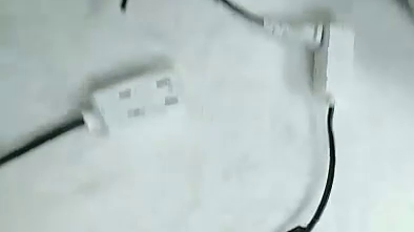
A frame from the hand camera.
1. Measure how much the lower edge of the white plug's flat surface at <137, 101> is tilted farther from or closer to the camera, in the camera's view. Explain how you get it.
Normal (right, down, forward): x=0.28, y=0.04, z=-0.96
Result: 1 degree farther from the camera
